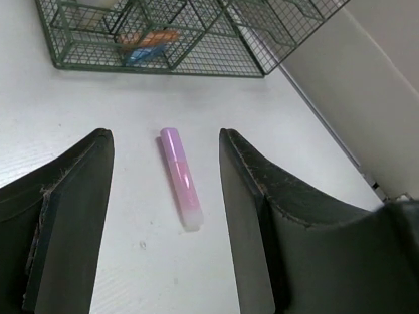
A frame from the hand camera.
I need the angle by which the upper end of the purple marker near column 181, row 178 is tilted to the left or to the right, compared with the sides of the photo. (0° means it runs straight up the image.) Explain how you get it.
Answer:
Ends: upper column 168, row 128; lower column 195, row 230
Result: 15 degrees left
